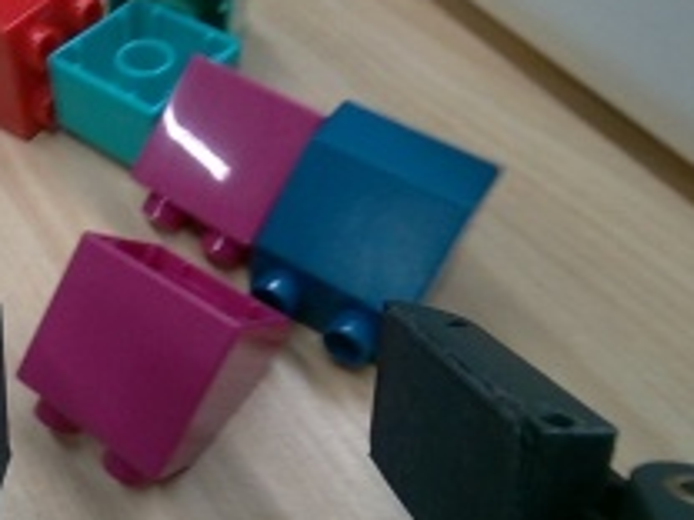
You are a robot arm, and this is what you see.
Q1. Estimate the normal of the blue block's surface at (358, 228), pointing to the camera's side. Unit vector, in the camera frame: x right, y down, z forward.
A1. [-0.18, 0.04, -0.98]

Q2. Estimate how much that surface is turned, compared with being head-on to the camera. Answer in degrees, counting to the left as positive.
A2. 10

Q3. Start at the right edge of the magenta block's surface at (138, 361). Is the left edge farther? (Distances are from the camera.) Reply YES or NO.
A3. YES

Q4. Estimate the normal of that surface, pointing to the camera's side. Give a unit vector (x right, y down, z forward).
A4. [-0.19, -0.08, -0.98]

